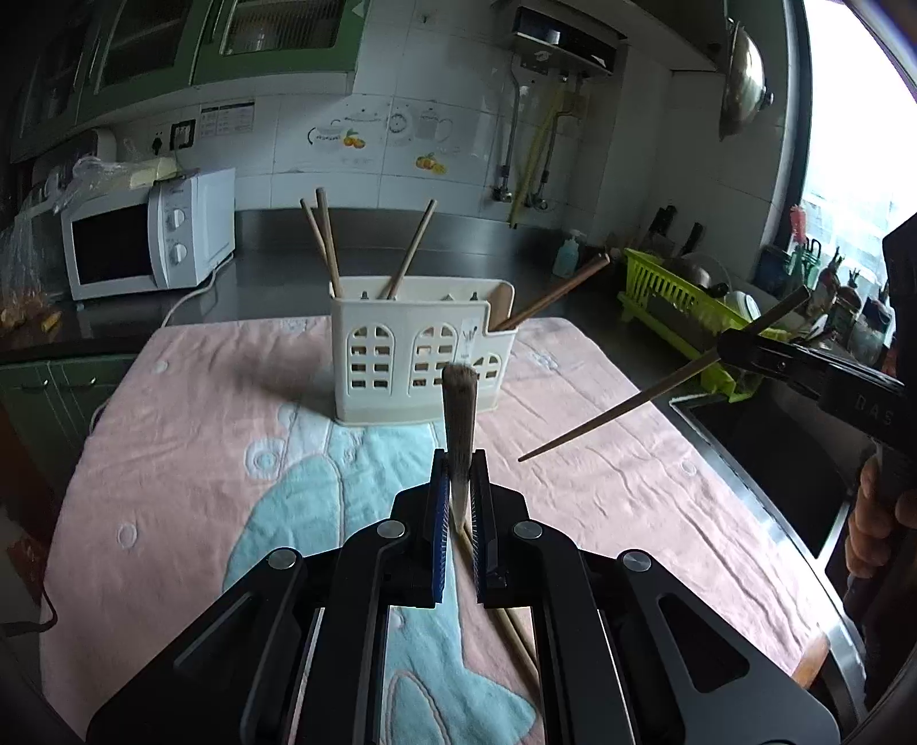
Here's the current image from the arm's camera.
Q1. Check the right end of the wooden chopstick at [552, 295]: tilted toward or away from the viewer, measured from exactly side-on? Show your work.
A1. Ends: right [609, 257]; left [496, 334]
Axis, left to right (right, down, forward): (0.67, -0.45, -0.59)
Result: toward

